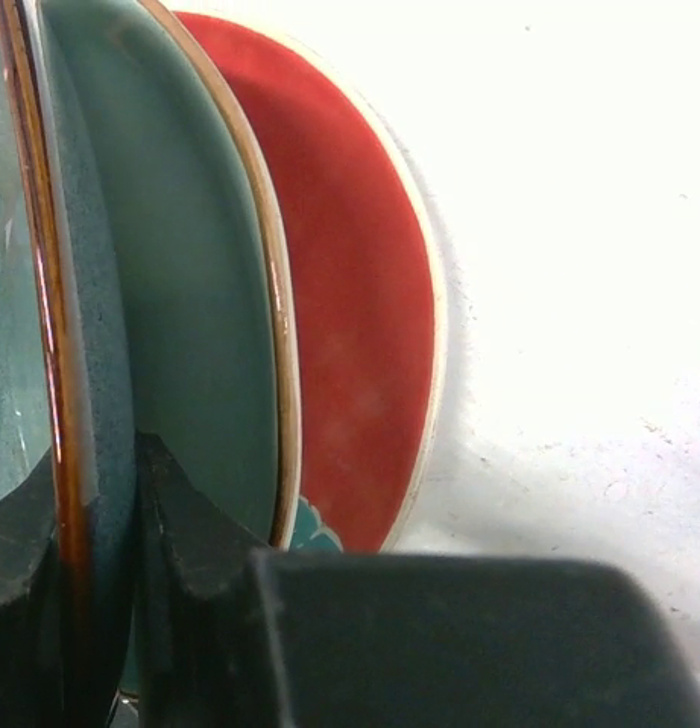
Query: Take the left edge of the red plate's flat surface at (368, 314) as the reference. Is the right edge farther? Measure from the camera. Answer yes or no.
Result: No.
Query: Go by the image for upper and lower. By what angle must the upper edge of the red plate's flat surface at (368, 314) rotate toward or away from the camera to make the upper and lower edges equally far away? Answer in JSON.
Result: {"turn": "away", "degrees": 1}
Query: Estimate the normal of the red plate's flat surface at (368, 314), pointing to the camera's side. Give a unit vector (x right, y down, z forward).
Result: x=-0.27, y=0.08, z=-0.96
